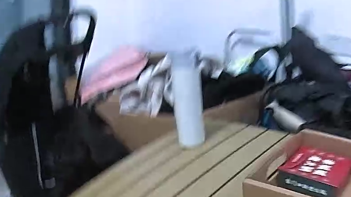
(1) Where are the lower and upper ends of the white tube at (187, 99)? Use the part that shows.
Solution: (192, 147) and (184, 51)
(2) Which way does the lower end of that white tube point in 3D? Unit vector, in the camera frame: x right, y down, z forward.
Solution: x=0.14, y=0.96, z=0.26
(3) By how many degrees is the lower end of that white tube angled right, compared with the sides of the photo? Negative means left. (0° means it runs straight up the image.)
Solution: 5
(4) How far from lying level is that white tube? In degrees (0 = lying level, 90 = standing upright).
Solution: 89°.
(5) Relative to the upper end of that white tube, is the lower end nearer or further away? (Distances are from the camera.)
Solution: Further away.
